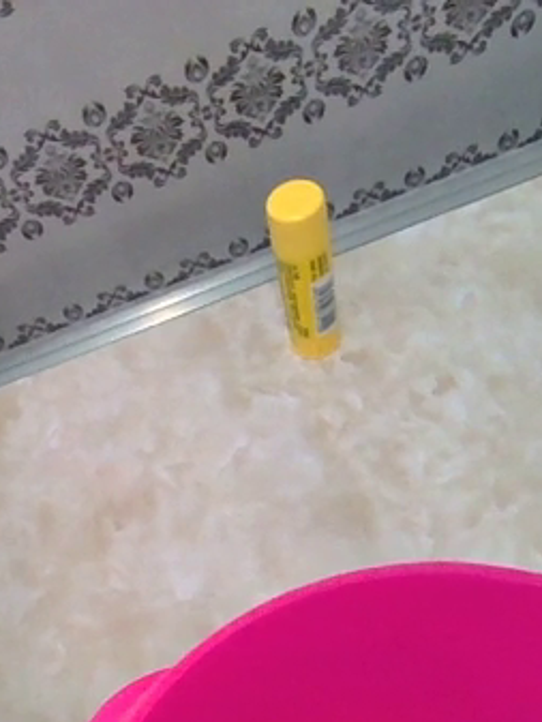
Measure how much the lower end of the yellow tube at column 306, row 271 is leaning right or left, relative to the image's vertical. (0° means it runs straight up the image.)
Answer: 9° right
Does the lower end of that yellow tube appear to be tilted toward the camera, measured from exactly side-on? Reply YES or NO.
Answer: NO
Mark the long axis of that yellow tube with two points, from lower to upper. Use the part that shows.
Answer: column 318, row 358 and column 292, row 181
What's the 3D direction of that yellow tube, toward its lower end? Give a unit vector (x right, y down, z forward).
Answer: x=0.15, y=0.62, z=0.77
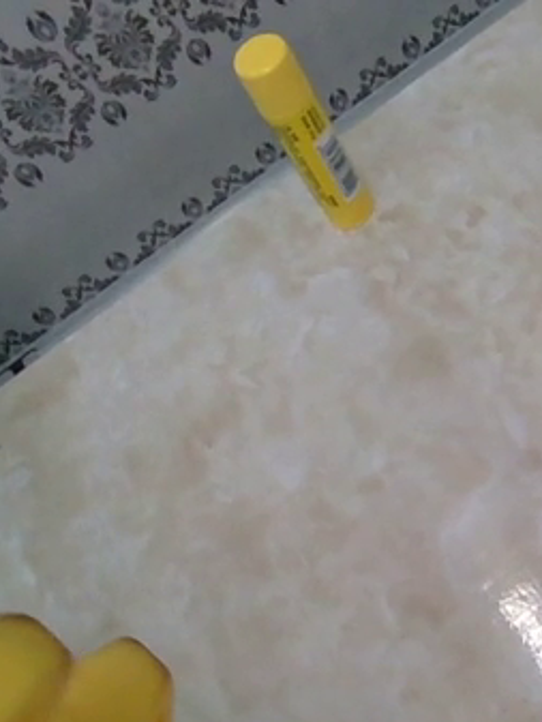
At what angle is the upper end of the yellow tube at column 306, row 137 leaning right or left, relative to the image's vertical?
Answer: 30° left
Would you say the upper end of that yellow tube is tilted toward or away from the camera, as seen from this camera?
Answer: toward the camera
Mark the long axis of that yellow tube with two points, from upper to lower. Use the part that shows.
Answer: column 249, row 39 and column 359, row 226
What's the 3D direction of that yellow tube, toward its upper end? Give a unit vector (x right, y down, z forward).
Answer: x=-0.46, y=-0.51, z=-0.73
